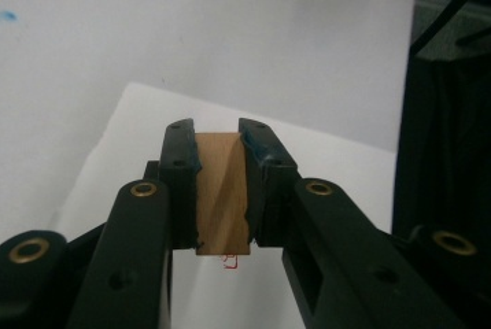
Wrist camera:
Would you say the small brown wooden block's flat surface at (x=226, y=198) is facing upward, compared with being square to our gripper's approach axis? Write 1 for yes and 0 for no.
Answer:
1
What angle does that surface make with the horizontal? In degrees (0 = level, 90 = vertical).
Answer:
2 degrees
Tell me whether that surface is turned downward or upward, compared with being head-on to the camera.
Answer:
Upward
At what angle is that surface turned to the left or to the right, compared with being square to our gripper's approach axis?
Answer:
To the right by 2 degrees
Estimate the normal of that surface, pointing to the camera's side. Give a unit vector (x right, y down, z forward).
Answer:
[0.17, -0.27, -0.95]
